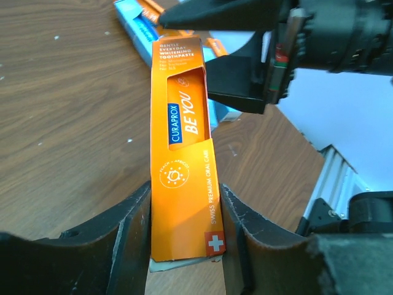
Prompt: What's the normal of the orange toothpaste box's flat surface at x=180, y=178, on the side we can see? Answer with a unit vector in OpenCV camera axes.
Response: (-0.02, -0.48, -0.88)

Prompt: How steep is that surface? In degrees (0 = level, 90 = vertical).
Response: 30°.

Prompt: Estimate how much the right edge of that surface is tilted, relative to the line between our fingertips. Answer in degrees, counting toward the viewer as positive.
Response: 1

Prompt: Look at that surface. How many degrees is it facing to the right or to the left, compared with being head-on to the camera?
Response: Left by 5°.

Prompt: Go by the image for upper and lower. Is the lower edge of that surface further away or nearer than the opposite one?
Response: Nearer.

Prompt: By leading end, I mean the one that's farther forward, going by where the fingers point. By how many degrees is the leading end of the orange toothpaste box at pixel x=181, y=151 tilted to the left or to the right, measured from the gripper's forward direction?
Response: Left by 4°.

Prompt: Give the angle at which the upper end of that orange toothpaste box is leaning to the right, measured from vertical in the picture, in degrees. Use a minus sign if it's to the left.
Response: -3

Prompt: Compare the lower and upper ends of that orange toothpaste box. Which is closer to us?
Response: Lower.

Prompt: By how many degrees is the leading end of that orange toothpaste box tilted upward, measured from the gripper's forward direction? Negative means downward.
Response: 12

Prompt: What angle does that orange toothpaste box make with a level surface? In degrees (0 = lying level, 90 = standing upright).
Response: 0°.

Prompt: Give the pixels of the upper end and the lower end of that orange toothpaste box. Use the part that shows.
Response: x=176, y=35 and x=187, y=268

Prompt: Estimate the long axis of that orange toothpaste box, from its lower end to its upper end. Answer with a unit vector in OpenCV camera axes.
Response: (-0.07, -0.86, 0.51)

